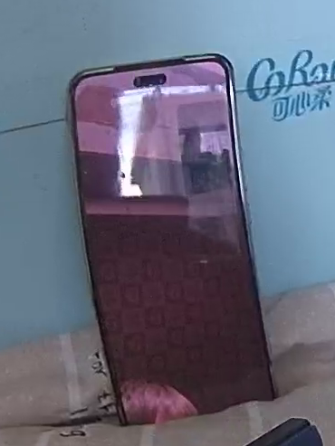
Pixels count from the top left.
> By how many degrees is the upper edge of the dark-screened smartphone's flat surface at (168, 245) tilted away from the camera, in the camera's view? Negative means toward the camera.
-2
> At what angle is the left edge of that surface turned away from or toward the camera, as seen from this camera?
1° toward
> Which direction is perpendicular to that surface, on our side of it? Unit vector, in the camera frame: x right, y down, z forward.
[0.02, 0.00, -1.00]
